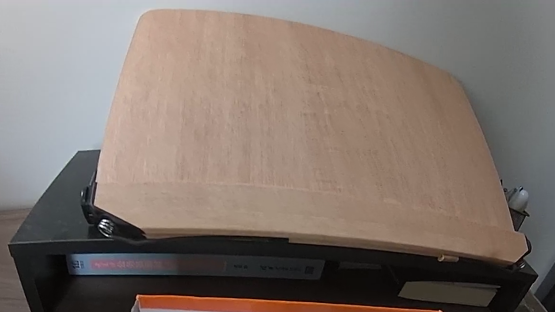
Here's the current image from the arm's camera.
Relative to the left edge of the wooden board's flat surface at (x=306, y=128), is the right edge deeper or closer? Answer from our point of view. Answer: Deeper.
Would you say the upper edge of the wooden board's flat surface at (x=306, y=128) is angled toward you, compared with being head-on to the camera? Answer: No.
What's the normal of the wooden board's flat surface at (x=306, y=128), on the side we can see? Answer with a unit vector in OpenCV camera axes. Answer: (0.26, -0.57, -0.78)
